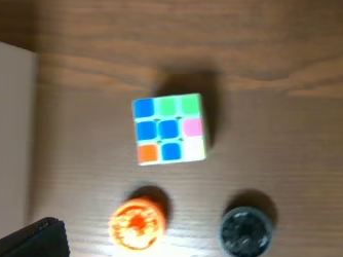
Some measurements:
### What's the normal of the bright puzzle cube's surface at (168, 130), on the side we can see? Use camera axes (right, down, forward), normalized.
[-0.18, 0.03, -0.98]

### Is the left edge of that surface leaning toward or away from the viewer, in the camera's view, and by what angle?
11° away from the viewer

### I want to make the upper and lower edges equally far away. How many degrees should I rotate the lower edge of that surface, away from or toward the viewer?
turn it 2° toward the viewer

